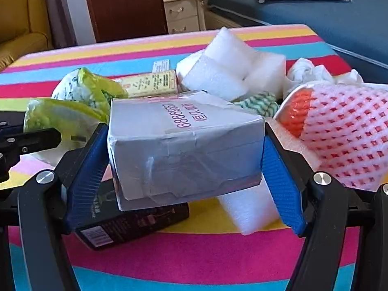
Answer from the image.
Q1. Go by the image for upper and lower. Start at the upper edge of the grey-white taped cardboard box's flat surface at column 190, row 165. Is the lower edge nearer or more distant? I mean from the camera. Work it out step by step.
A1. Normal (right, down, forward): x=0.26, y=0.45, z=-0.86
Result: More distant

